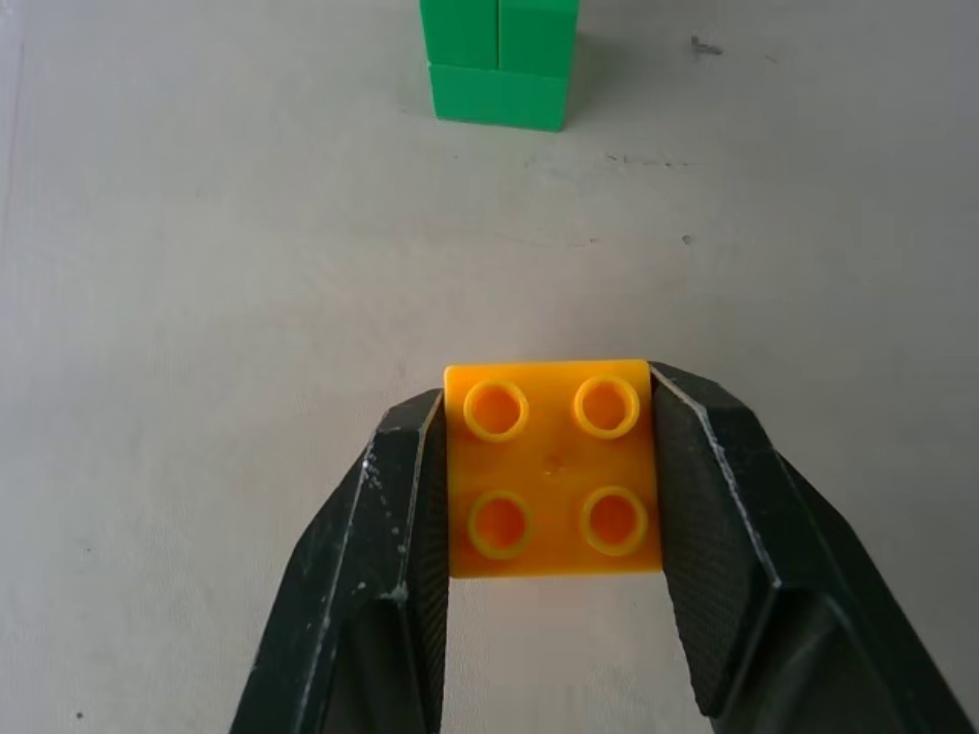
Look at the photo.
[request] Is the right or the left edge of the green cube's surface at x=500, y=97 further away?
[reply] Left
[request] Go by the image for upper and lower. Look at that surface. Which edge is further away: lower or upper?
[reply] Lower
